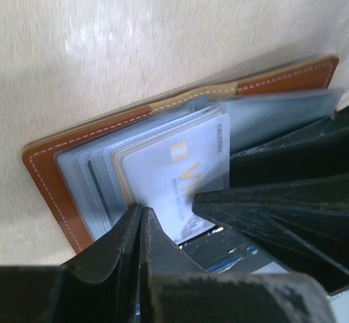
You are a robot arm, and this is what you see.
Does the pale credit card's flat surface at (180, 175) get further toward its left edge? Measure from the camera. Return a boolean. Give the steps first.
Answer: Normal (right, down, forward): (0.44, 0.58, -0.69)
Result: False
